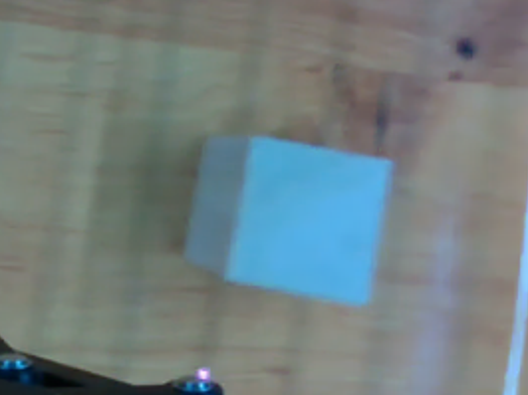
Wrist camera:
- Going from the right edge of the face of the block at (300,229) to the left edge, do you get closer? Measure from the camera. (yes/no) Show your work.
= Normal (right, down, forward): x=0.36, y=0.05, z=-0.93
Result: yes
